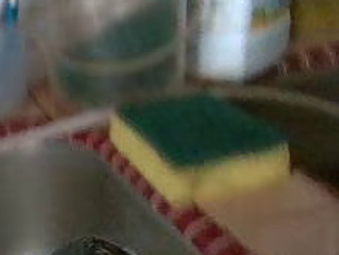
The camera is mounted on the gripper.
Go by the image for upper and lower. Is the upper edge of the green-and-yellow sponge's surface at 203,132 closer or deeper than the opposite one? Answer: deeper
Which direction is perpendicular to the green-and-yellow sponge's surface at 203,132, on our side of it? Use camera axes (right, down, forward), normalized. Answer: x=0.04, y=-0.87, z=-0.49
